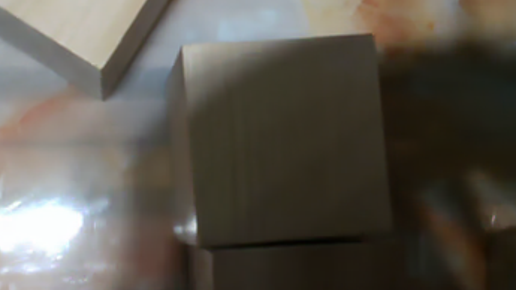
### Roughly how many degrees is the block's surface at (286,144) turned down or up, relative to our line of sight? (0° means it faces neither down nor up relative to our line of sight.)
up by 5°

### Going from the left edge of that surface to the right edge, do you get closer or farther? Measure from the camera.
farther

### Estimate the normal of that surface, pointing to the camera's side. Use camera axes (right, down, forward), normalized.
[0.20, -0.09, -0.97]

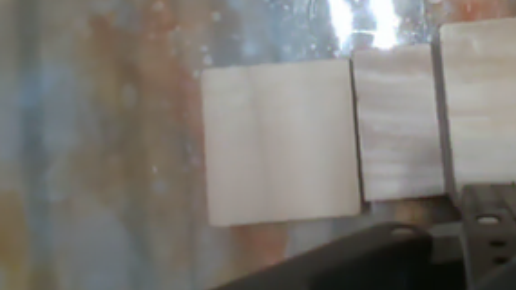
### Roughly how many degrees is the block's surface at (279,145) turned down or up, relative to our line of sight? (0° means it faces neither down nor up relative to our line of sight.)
down by 4°

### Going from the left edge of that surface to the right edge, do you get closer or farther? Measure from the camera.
closer

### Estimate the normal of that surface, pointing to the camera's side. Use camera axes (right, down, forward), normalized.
[-0.17, 0.07, -0.98]

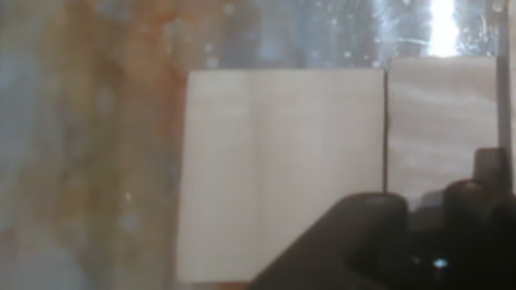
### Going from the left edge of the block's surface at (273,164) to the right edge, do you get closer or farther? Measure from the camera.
closer

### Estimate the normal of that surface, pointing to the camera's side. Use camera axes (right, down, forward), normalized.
[-0.23, 0.03, -0.97]

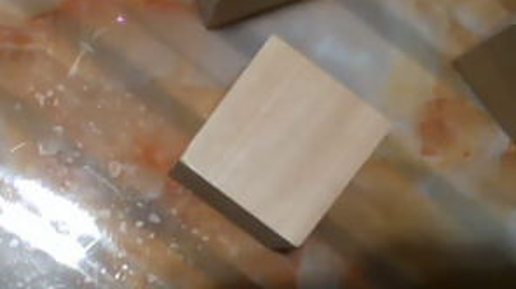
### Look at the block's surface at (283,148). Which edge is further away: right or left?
right

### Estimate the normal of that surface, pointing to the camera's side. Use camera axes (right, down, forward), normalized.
[0.17, -0.14, -0.98]

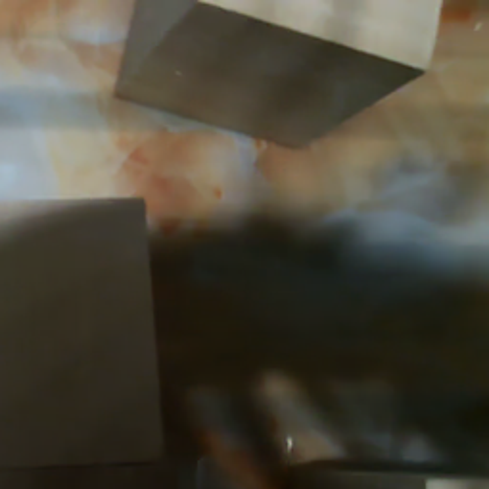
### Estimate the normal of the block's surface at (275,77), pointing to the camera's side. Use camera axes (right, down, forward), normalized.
[-0.16, 0.93, -0.32]

